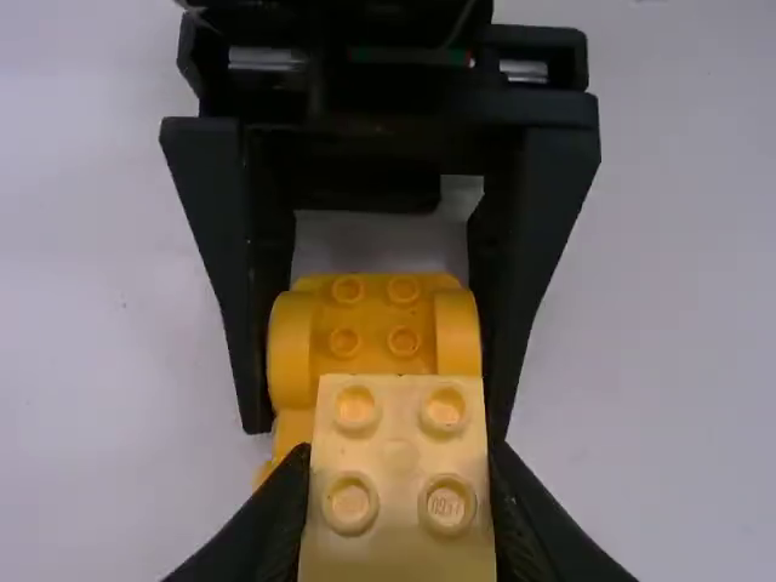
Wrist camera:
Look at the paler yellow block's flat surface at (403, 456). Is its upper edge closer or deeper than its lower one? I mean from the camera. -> Deeper
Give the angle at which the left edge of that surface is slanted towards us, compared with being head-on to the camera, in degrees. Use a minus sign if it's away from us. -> 0
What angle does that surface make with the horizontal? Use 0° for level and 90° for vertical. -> 1°
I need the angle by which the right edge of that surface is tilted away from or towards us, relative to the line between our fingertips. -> 0°
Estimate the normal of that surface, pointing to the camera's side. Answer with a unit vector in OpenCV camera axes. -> (-0.03, -0.49, -0.87)
